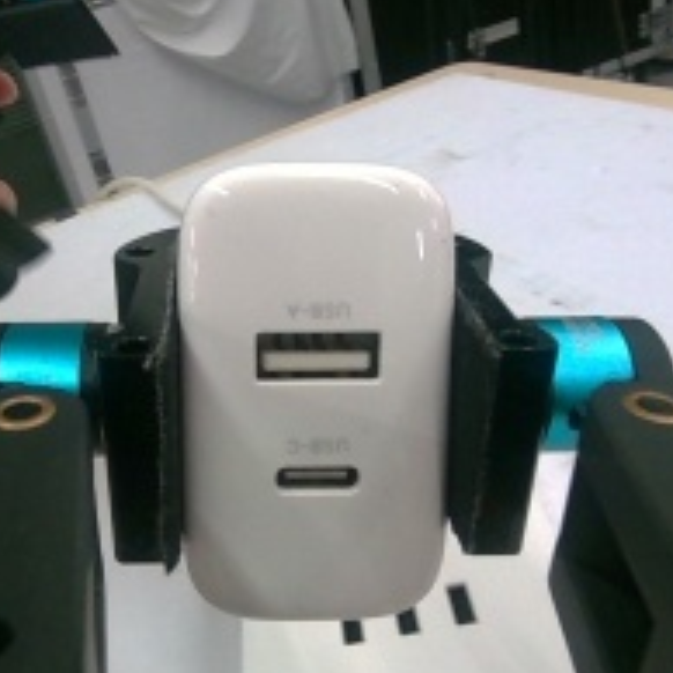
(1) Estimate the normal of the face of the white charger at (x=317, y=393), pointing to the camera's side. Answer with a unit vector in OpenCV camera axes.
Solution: x=0.10, y=0.11, z=-0.99
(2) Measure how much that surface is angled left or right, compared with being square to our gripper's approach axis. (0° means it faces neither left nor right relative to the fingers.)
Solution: Left by 2 degrees
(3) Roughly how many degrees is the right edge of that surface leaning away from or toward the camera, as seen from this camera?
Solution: Away from the camera by 4 degrees
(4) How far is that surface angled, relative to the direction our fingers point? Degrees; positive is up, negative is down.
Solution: 12
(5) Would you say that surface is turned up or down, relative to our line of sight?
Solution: Down
